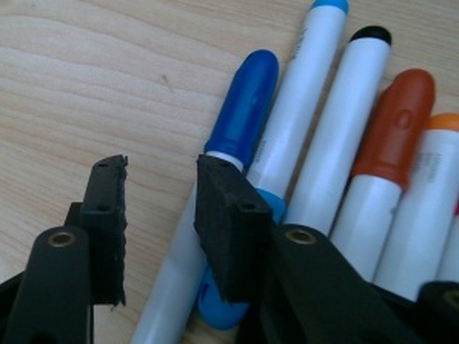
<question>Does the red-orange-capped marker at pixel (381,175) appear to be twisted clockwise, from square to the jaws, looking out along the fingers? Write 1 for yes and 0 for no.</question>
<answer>1</answer>
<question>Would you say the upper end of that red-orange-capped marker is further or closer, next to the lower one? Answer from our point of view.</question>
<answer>Further.</answer>
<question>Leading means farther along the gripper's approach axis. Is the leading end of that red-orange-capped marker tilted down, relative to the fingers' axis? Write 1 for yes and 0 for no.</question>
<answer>0</answer>
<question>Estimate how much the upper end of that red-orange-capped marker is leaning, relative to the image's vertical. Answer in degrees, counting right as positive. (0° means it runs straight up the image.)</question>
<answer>19</answer>
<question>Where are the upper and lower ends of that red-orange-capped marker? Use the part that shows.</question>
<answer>(417,69) and (347,272)</answer>
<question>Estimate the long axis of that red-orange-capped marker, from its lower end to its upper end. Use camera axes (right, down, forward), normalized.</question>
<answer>(0.37, -0.90, 0.23)</answer>
